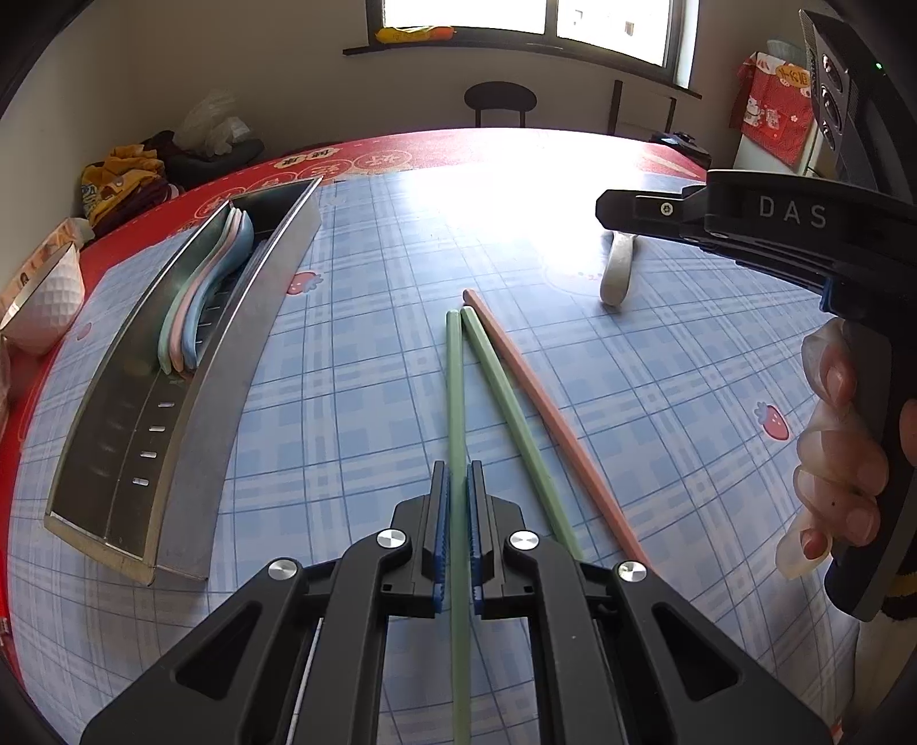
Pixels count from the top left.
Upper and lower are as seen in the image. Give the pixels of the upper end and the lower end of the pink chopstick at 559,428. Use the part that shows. 465,289 and 643,571
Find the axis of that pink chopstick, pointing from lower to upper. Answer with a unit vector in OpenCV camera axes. [-0.40, -0.73, 0.55]
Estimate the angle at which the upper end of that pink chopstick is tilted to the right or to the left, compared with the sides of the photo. left by 32°
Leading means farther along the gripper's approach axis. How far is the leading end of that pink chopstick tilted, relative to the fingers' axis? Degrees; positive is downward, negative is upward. -38
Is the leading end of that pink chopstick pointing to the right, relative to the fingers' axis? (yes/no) no
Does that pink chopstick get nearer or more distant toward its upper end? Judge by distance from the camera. more distant
